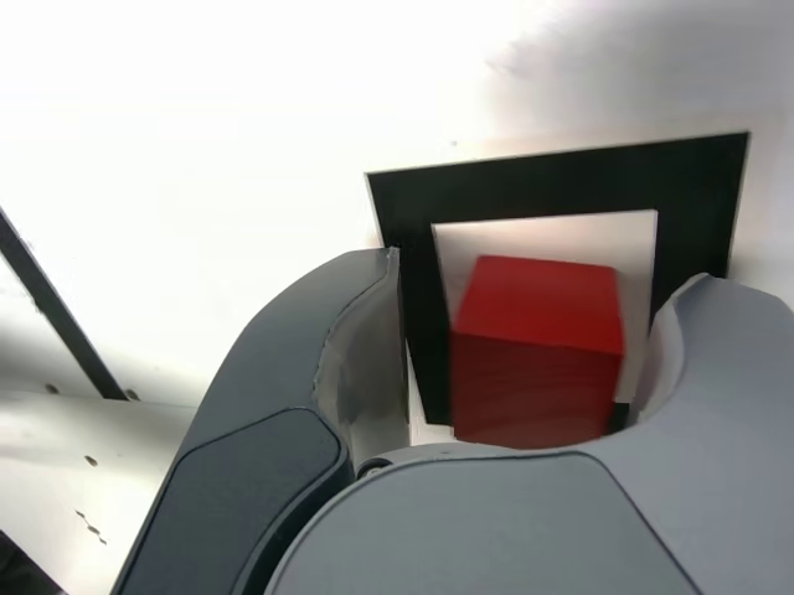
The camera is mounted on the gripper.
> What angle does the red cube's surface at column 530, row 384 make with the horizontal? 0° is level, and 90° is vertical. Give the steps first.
Normal (right, down, forward): [-0.30, 0.47, -0.83]
Up: [-0.29, 0.54, -0.79]
Result: 5°
